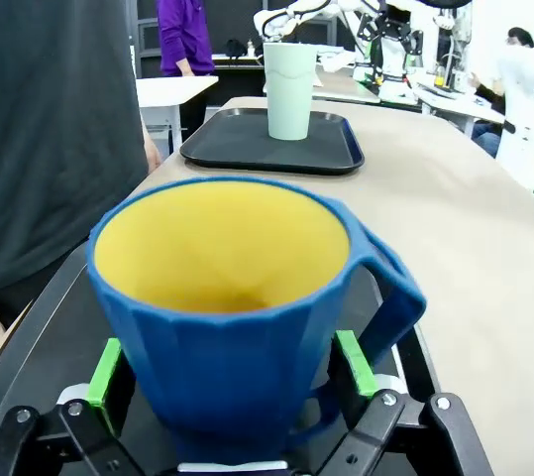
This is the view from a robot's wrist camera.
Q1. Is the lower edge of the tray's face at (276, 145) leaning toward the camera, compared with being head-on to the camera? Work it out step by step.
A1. Normal (right, down, forward): [0.05, -0.85, -0.53]
Result: Yes.

